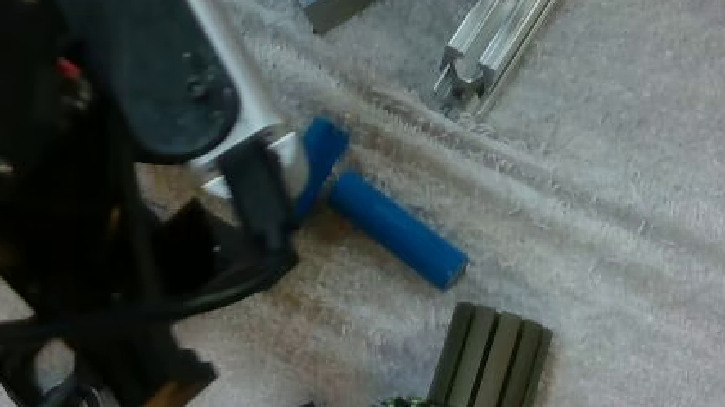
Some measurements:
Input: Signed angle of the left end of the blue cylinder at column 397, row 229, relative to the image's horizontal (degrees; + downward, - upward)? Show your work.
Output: Ends: left column 335, row 182; right column 459, row 276
Result: -37
